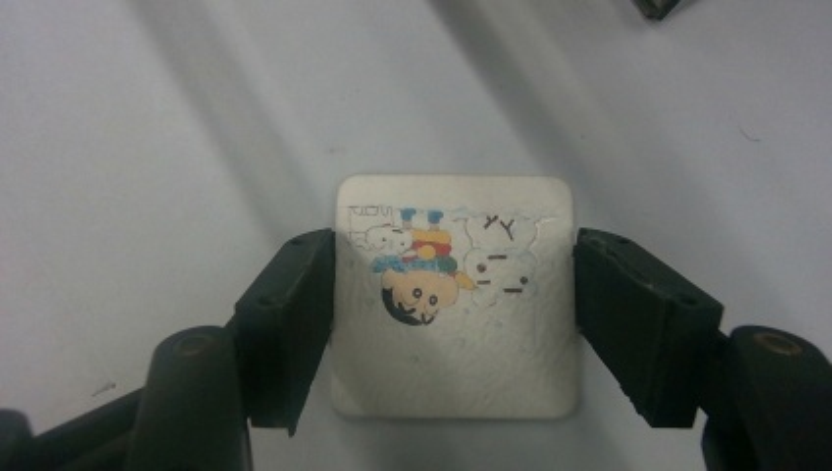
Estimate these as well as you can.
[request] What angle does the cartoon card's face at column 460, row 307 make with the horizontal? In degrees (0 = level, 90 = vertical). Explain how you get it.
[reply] Normal (right, down, forward): (-0.01, -0.10, -0.99)
Up: (-0.02, -0.10, -1.00)
Result: 1°
